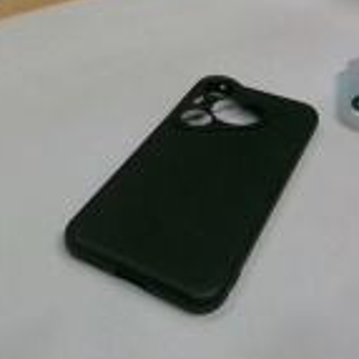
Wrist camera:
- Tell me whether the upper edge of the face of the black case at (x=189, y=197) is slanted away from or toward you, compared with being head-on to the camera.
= Away
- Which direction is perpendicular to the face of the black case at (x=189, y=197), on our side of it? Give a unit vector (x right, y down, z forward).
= [0.08, -0.74, -0.67]
